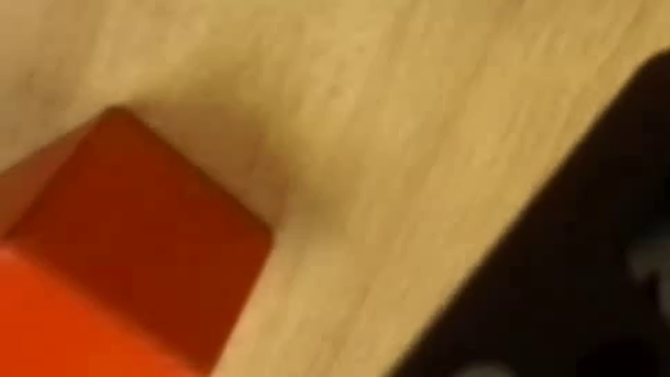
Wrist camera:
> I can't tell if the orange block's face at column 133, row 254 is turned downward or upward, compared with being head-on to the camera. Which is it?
up
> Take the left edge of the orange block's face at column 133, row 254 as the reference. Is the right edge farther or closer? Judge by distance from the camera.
farther
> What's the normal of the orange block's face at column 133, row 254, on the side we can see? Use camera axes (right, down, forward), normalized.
[0.68, -0.42, -0.60]
